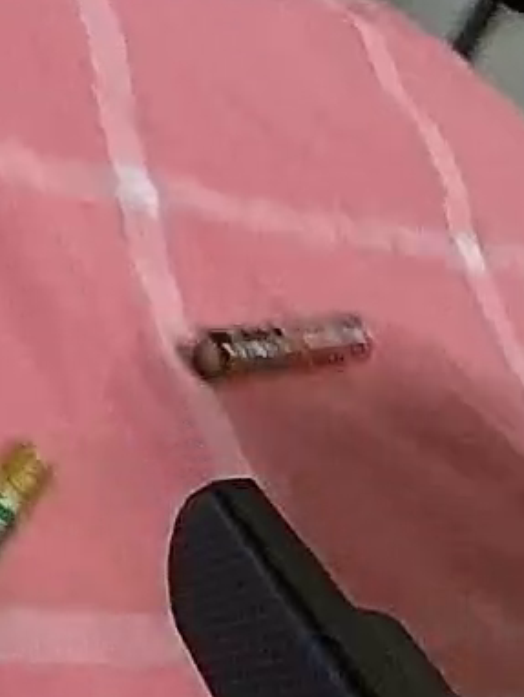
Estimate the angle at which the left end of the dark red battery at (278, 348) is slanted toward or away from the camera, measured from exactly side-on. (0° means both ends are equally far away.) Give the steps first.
Ends: left (185, 359); right (371, 335)
Axis, right to left (right, down, forward): (-0.73, 0.08, -0.68)
Result: toward the camera by 44 deg
